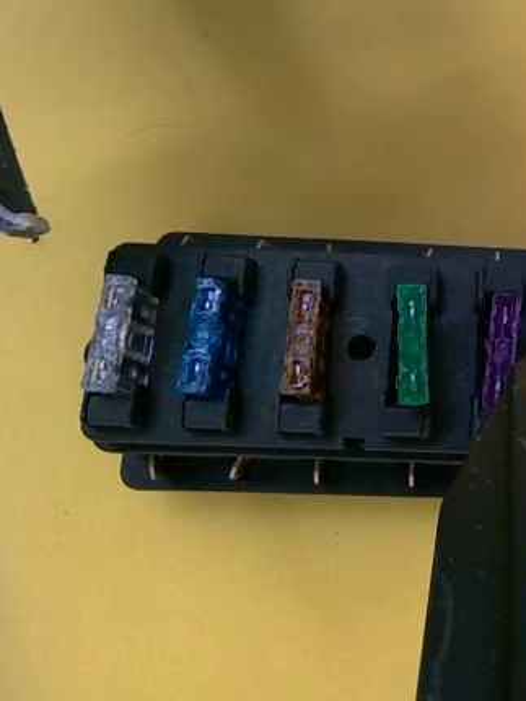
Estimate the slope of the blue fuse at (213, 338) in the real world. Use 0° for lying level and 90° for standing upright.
2°

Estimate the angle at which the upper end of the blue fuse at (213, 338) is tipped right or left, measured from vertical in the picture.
right by 6°

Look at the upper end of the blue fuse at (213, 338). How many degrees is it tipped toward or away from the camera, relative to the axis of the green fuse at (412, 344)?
toward the camera by 2°

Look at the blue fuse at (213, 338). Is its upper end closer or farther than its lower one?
farther

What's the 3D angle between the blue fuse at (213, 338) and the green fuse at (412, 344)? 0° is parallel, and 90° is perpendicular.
3°

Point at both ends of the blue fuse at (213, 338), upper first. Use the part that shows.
(219, 278) and (206, 398)

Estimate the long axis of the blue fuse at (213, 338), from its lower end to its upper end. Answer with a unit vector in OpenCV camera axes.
(0.07, -0.99, 0.14)

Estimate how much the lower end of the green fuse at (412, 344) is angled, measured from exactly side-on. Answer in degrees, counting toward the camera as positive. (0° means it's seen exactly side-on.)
10

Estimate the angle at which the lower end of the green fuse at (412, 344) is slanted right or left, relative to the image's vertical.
right by 1°

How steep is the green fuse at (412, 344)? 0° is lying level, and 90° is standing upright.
3°

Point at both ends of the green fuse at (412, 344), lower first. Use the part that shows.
(413, 404) and (411, 285)

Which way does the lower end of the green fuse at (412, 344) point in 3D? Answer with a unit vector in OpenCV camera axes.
(-0.02, 0.99, -0.17)

